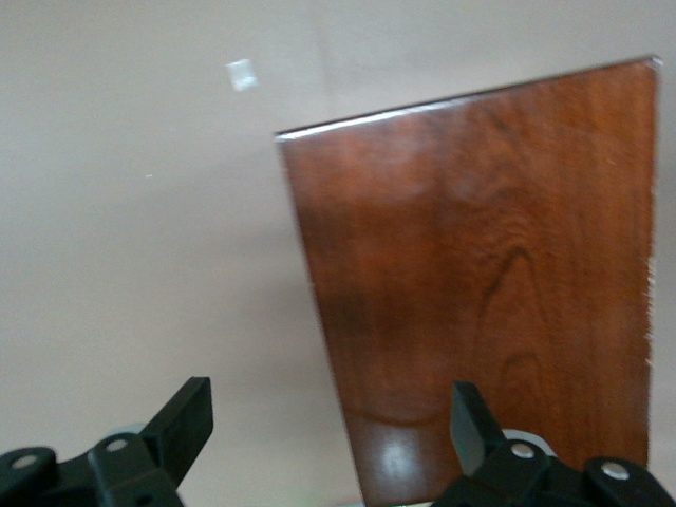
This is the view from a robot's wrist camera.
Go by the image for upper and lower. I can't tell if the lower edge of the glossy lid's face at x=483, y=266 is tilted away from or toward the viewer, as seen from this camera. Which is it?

away from the viewer

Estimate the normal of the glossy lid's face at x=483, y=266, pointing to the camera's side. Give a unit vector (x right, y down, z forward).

[-0.02, 0.28, -0.96]

